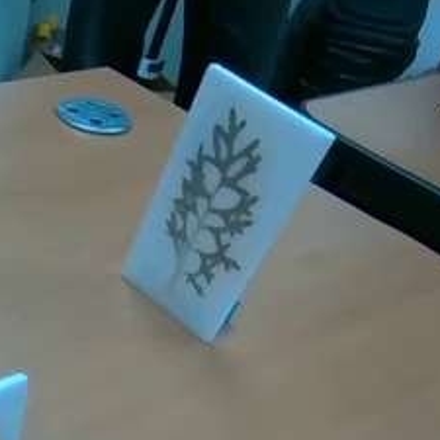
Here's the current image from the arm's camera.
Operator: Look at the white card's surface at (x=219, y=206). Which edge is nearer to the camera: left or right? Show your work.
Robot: Normal (right, down, forward): (-0.63, 0.08, -0.78)
Result: Right.
